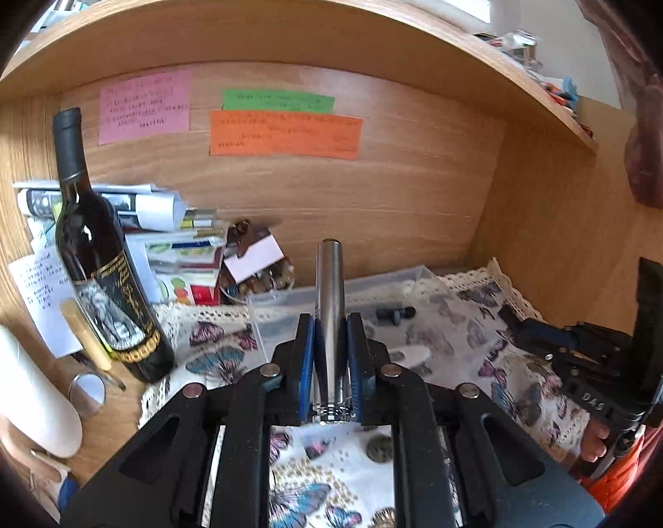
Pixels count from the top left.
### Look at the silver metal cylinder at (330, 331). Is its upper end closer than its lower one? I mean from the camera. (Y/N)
N

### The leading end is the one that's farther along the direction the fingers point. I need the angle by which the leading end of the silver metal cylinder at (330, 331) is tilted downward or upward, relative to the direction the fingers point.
upward by 30°

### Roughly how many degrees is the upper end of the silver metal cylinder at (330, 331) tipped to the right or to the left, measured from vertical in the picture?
to the left by 1°

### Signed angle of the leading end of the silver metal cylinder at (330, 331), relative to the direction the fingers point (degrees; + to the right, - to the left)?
-1

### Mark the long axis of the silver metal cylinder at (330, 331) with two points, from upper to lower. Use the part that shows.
(329, 239) and (332, 421)

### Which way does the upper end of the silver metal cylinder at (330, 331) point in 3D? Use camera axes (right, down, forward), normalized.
[-0.02, -0.72, 0.69]

